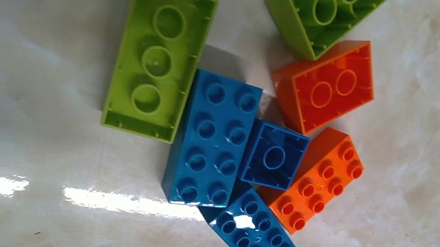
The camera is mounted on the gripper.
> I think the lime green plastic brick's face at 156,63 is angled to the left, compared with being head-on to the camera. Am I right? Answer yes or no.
no
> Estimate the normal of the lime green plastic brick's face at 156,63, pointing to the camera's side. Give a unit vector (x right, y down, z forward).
x=0.36, y=0.25, z=-0.90
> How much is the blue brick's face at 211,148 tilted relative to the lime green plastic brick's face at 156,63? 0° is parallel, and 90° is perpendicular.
3°
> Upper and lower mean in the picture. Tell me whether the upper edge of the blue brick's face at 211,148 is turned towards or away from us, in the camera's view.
towards
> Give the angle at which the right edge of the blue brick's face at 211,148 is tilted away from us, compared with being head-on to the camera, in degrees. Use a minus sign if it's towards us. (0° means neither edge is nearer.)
19
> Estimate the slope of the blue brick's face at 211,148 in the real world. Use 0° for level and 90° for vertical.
1°
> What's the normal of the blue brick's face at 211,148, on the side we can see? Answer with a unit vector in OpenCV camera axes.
x=0.33, y=0.22, z=-0.92
